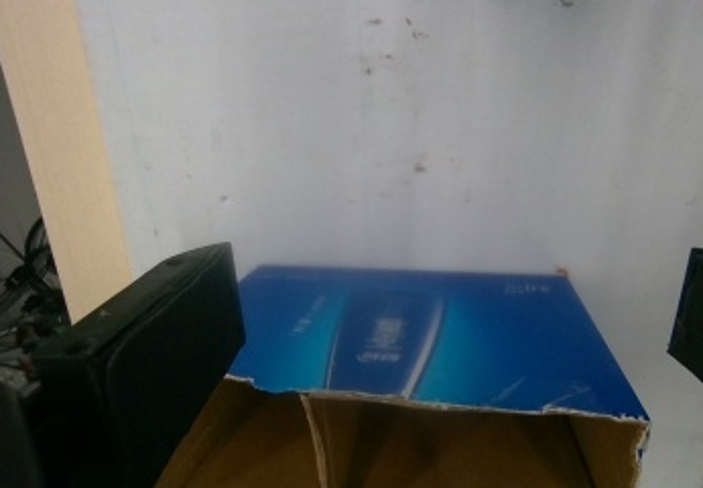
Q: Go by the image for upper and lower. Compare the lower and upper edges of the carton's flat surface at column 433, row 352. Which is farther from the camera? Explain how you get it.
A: Normal (right, down, forward): x=-0.02, y=-0.95, z=-0.30
Result: The upper edge.
